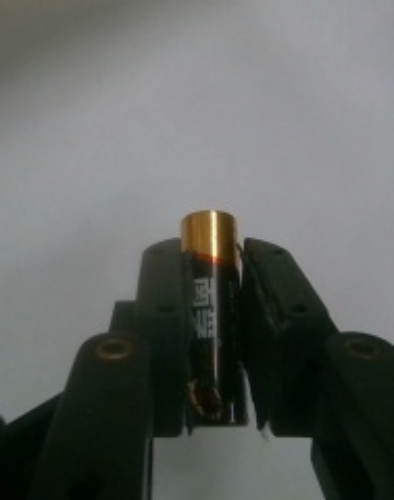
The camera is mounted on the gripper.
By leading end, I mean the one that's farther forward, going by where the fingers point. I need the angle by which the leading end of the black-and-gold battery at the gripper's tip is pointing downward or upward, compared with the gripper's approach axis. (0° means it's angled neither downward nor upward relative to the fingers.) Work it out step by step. Ends: upper (211,211); lower (216,426)
Axis, lower to upper (right, down, forward): x=-0.01, y=-0.90, z=0.44
Fingers: x=-0.06, y=-0.30, z=0.95
Result: 46° up.
